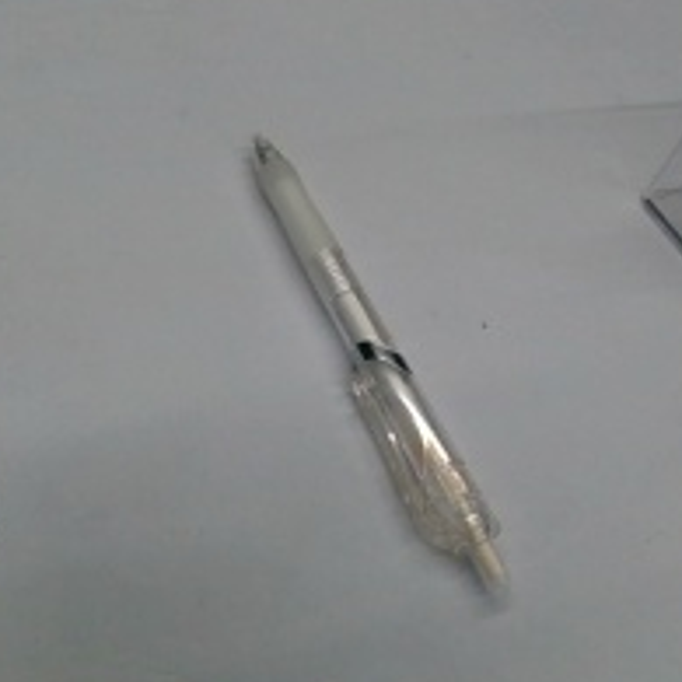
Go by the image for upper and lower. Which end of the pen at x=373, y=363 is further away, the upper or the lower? the upper end
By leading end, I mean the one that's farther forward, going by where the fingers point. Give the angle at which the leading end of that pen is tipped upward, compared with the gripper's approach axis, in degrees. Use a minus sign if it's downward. 42
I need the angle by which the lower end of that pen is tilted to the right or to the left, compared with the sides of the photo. 27 degrees to the right
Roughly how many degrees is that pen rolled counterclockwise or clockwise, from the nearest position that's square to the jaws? 30 degrees counterclockwise
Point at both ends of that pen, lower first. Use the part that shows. x=489, y=595 and x=259, y=136
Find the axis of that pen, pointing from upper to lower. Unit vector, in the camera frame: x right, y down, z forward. (0.38, 0.79, -0.49)
